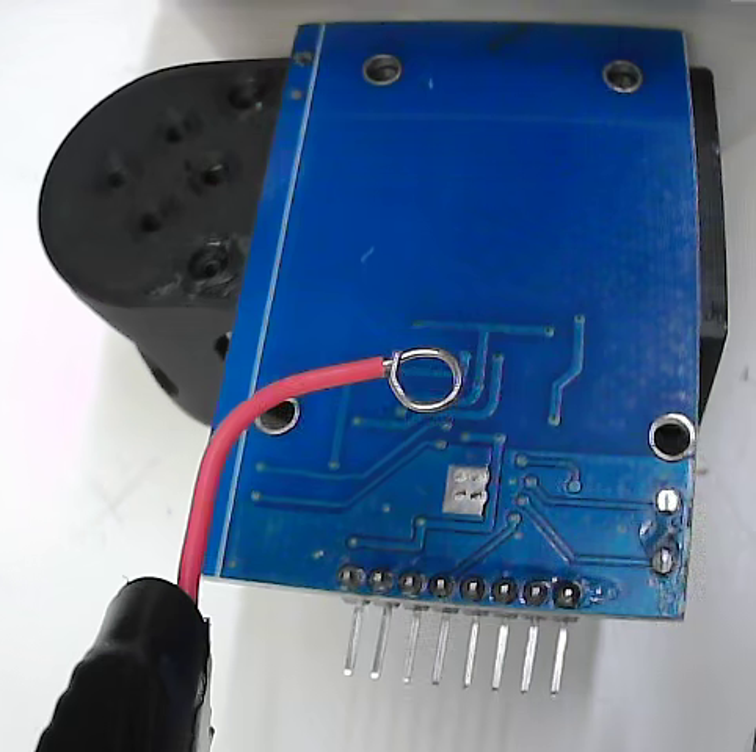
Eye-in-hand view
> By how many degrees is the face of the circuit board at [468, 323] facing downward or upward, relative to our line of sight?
Up by 27 deg
